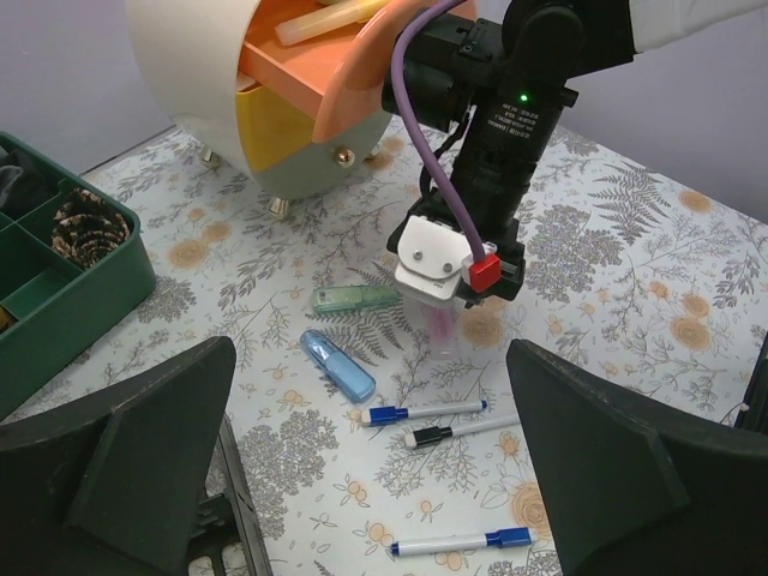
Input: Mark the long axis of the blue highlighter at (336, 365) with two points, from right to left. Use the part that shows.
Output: (369, 397) and (304, 332)
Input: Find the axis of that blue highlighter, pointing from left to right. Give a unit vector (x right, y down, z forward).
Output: [0.70, 0.59, -0.41]
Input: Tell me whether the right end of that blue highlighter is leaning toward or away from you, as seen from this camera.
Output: Toward me.
